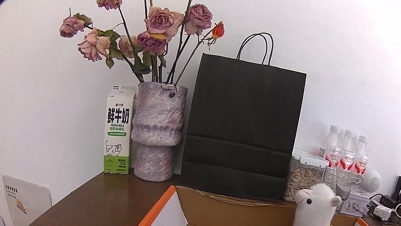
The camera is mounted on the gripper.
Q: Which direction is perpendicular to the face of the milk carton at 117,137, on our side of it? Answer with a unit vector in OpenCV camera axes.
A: [0.16, 0.02, -0.99]
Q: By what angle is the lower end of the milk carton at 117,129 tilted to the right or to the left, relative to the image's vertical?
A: To the left by 2 deg
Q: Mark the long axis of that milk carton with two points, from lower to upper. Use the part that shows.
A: 117,174 and 120,85
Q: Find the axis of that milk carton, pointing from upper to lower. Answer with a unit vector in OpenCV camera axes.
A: [-0.10, 1.00, 0.00]
